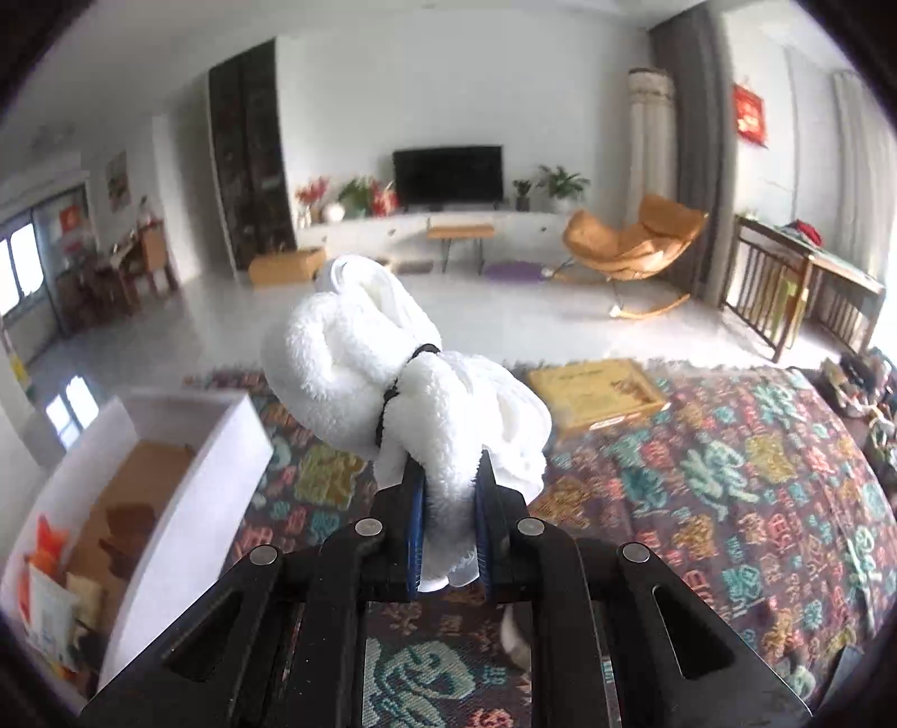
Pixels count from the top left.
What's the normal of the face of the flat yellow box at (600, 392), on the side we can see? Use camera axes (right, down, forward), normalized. [-0.04, -0.80, -0.60]
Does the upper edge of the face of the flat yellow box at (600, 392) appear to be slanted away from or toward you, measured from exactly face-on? away from me
